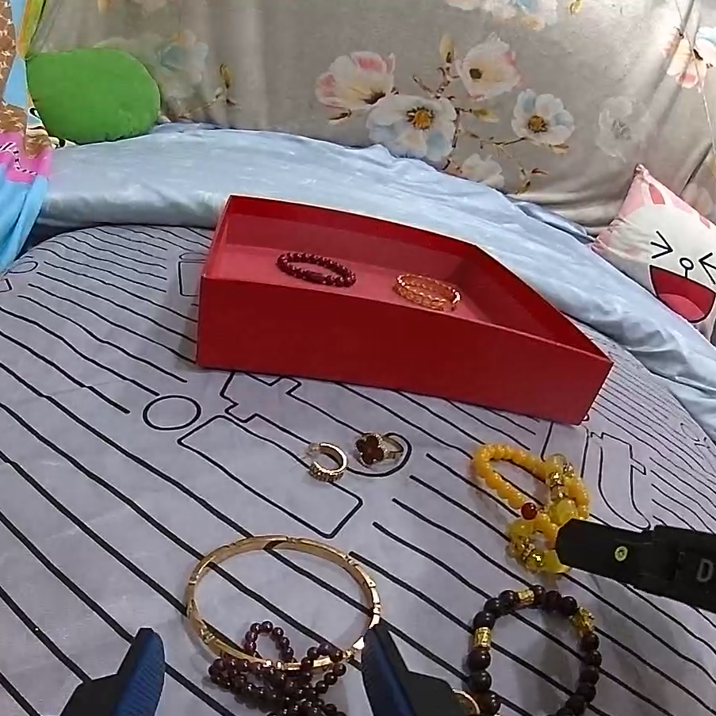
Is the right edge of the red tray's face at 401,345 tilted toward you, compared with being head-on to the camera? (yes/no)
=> no
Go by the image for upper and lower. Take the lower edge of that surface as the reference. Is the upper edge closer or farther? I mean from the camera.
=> closer
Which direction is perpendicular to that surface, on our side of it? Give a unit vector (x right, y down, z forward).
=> [0.15, 0.52, -0.84]
